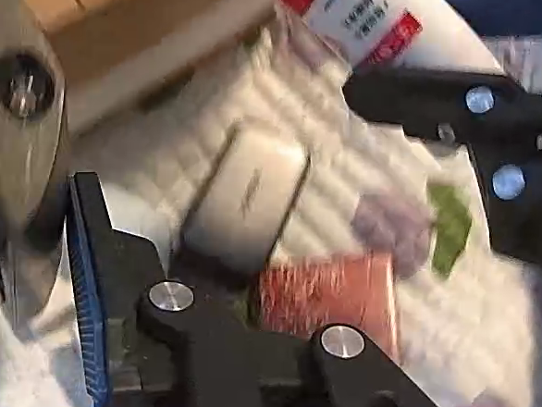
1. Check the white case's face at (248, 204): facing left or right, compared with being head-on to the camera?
right
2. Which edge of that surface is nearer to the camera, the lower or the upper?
lower
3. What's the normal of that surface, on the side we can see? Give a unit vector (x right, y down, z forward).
(0.23, -0.31, -0.92)
